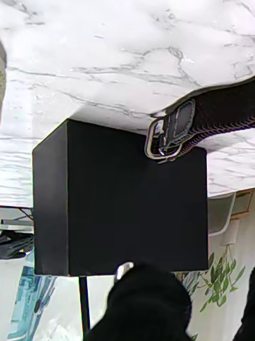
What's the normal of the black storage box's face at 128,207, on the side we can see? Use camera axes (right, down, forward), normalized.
(0.37, -0.14, -0.92)
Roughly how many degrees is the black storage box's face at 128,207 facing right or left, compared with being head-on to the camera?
22° right
